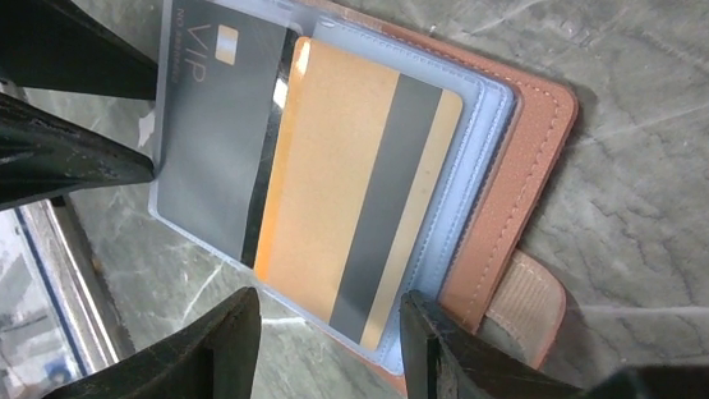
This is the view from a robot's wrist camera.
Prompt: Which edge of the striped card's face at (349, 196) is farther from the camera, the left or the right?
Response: Left.

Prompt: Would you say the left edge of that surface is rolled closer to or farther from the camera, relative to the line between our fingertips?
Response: Farther.

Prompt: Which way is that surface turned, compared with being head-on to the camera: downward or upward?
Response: Down.

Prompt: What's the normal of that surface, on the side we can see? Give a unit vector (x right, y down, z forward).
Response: (-0.58, 0.18, -0.79)

